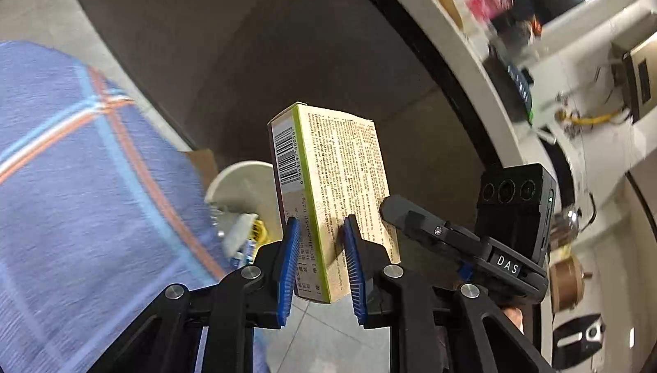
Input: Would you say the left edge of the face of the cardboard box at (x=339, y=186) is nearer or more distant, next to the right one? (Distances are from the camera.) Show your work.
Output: Normal (right, down, forward): (0.66, -0.17, -0.73)
Result: Nearer
